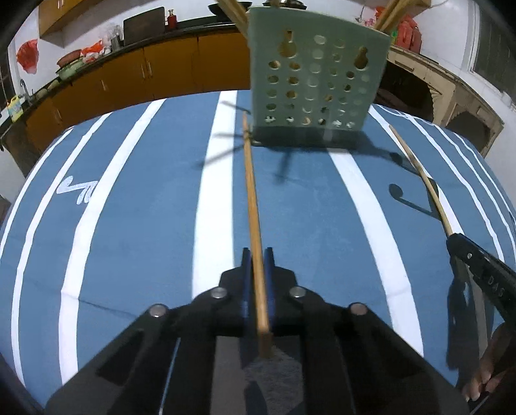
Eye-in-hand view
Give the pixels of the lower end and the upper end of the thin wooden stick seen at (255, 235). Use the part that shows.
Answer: (266, 357) and (245, 112)
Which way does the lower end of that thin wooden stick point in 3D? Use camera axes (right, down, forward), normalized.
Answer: x=0.08, y=0.75, z=-0.66
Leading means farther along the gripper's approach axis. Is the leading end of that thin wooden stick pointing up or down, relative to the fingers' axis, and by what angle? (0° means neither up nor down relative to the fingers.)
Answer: Up by 33 degrees.
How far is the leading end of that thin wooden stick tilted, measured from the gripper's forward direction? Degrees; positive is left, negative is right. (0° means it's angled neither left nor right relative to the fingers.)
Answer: 5
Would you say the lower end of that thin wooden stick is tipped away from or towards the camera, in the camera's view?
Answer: Towards.
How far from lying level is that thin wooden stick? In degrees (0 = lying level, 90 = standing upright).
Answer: 5 degrees.
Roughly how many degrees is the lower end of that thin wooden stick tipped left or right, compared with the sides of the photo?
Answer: Right by 5 degrees.
